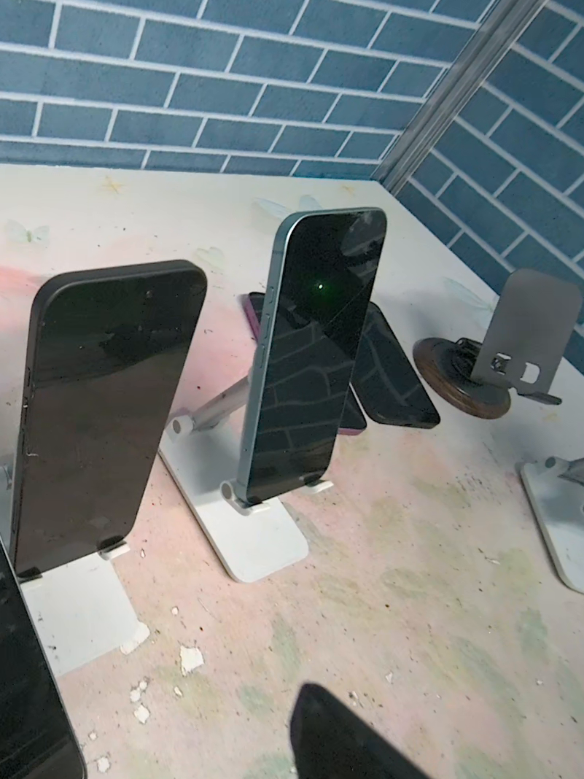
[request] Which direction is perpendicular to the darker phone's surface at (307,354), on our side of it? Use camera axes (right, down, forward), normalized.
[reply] (0.73, 0.36, -0.58)
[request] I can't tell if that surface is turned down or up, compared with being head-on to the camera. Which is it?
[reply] down
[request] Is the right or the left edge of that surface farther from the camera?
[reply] right
